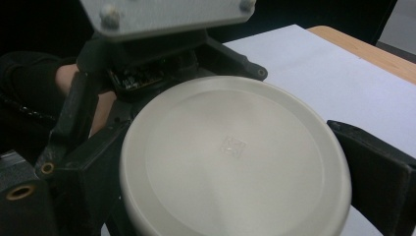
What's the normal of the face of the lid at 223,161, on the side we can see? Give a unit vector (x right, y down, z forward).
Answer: (0.04, -0.61, -0.79)
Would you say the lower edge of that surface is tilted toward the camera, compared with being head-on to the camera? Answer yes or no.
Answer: yes
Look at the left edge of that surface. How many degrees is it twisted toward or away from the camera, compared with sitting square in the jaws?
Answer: 2 degrees toward
